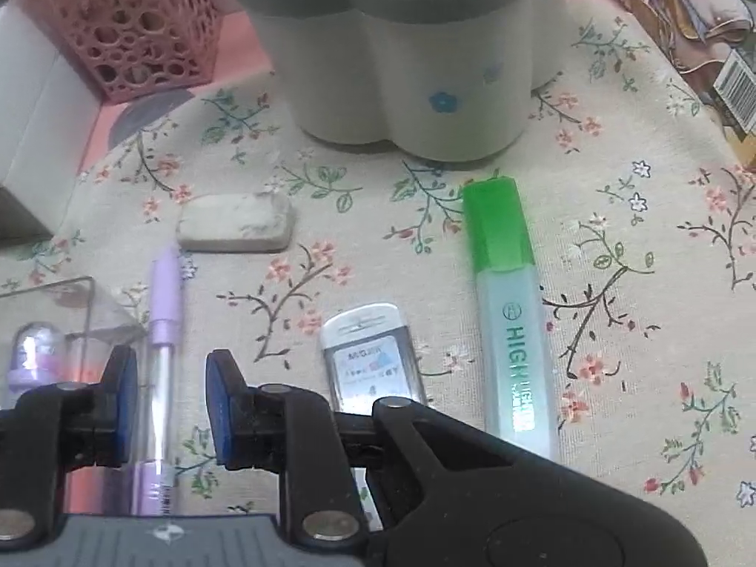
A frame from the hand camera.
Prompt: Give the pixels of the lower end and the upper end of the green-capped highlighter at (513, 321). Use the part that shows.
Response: (521, 465) and (489, 178)

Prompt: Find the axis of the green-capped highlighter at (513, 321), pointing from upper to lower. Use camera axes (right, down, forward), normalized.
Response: x=0.03, y=0.89, z=-0.46

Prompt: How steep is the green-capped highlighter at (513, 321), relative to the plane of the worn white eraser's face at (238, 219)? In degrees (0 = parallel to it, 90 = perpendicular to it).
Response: 1°

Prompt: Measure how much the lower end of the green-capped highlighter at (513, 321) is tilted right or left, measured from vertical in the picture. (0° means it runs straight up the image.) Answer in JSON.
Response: {"direction": "right", "degrees": 6}

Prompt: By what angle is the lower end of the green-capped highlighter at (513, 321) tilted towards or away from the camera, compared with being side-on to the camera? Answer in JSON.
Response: {"direction": "towards", "degrees": 23}

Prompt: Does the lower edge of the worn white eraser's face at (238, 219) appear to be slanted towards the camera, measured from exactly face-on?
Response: Yes

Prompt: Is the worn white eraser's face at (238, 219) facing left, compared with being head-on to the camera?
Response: Yes

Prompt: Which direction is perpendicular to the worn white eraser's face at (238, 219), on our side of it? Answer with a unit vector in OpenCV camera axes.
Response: x=-0.11, y=-0.43, z=-0.90

